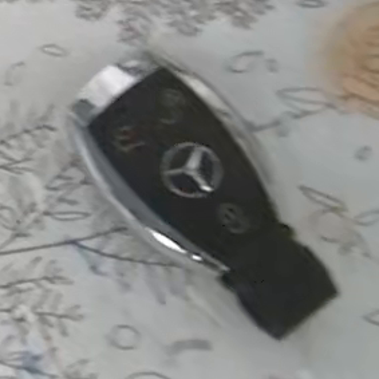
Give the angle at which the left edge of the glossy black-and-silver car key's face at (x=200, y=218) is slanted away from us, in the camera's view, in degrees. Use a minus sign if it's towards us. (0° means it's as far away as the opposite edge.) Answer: -5
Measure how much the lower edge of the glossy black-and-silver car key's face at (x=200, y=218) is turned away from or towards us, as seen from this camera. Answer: Towards us by 13°.
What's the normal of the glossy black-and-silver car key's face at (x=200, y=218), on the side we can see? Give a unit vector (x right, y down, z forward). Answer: (0.08, -0.25, -0.97)
